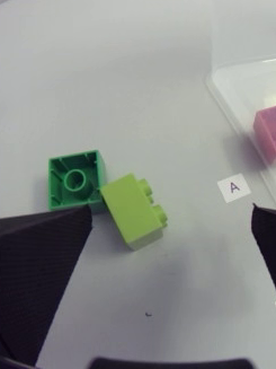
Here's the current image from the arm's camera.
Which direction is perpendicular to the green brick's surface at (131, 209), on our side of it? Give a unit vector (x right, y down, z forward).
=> (-0.02, -0.37, -0.93)
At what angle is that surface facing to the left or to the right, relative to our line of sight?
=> Left by 3°
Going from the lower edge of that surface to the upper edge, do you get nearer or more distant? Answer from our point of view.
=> More distant
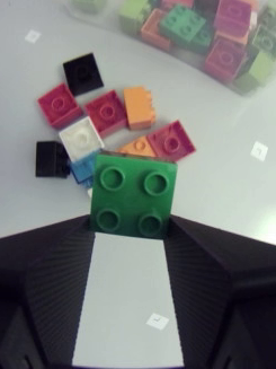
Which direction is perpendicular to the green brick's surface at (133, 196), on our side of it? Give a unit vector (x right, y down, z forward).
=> (0.02, 0.21, -0.98)
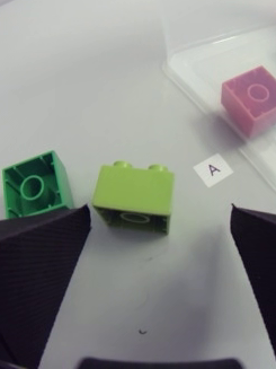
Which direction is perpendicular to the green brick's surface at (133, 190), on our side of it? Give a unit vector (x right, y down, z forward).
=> (-0.09, -0.36, -0.93)
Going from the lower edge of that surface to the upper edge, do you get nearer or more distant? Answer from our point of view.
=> More distant
